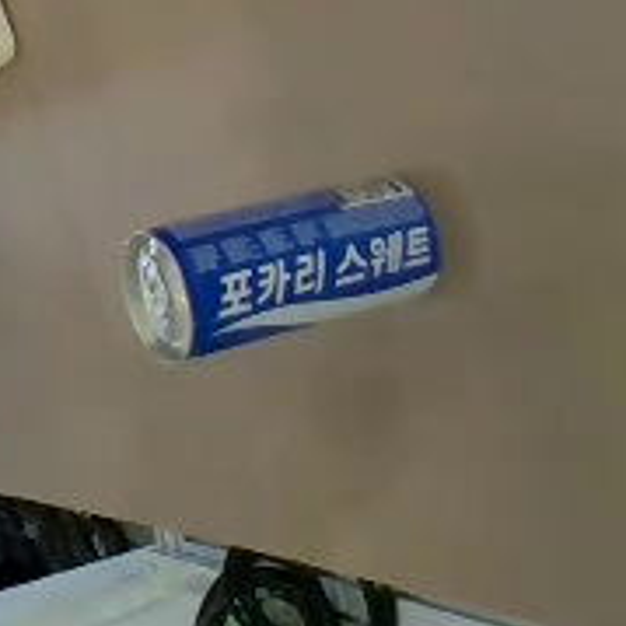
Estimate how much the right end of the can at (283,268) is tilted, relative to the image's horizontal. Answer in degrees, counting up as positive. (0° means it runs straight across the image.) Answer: 15
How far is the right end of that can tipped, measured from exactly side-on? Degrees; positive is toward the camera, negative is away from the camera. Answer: -32
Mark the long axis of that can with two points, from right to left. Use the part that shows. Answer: (437,228) and (129,310)
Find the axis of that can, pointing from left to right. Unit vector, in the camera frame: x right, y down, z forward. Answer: x=0.81, y=-0.24, z=0.53
